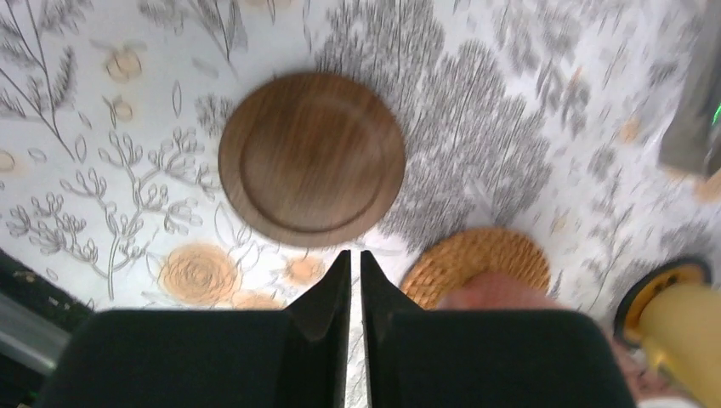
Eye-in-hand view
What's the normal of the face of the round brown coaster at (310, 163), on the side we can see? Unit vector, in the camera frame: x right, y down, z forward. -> x=0.16, y=0.40, z=-0.90
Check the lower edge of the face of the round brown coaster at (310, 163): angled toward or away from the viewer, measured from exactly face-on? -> Away
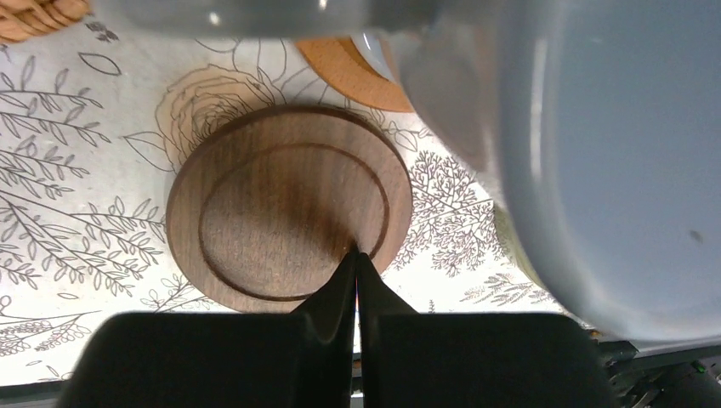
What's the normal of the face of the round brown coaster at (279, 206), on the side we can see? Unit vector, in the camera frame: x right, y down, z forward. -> x=0.25, y=0.47, z=-0.84
